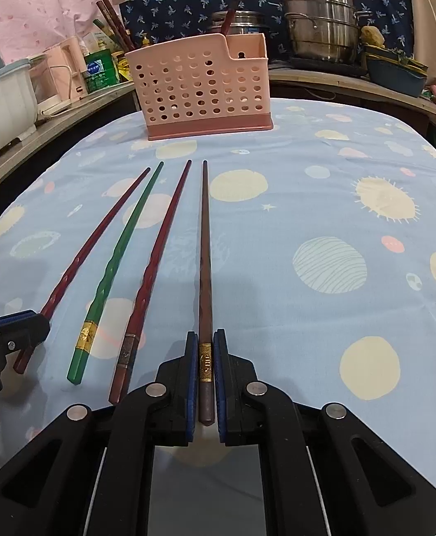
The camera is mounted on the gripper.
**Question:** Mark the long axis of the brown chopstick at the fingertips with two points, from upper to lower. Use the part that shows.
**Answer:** 205,161 and 206,426

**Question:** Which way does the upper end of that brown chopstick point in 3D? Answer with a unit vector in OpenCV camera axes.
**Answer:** x=-0.04, y=-0.73, z=0.68

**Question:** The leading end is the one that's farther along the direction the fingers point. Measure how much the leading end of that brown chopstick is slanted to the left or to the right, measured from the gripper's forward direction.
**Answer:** 1 degree left

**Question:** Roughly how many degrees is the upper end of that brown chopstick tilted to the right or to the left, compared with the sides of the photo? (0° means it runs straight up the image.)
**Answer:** 0 degrees

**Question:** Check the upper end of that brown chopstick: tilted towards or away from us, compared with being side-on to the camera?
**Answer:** away

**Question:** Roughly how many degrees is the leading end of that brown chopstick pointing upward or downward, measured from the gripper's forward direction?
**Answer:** 34 degrees up

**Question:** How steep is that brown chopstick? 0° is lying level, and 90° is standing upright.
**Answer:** 2 degrees

